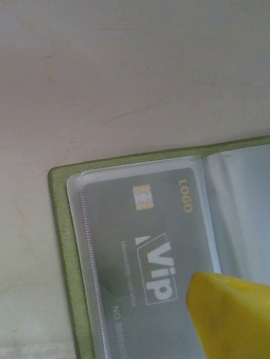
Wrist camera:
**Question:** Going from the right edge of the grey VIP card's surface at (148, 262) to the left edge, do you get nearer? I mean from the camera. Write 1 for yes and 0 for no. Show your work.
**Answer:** Normal (right, down, forward): (0.36, -0.11, -0.93)
Result: 1

